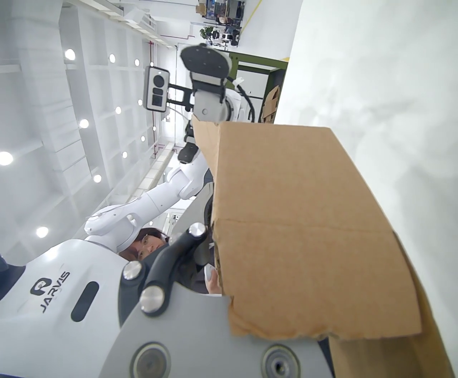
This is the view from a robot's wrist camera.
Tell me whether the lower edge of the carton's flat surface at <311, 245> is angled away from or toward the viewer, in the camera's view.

Toward.

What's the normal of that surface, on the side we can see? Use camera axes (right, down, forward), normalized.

x=0.06, y=-0.59, z=-0.81

